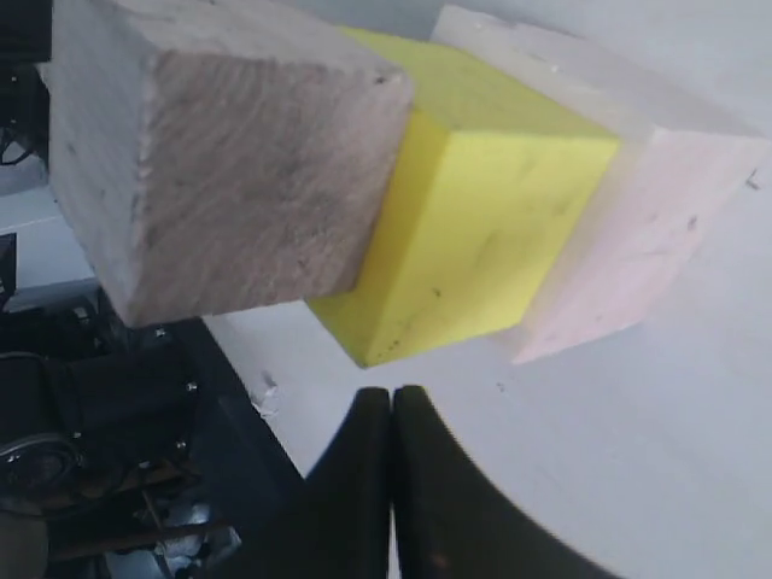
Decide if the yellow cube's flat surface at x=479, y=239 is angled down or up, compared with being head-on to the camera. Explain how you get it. Normal (right, down, forward): [0.57, 0.57, -0.60]
Result: Down.
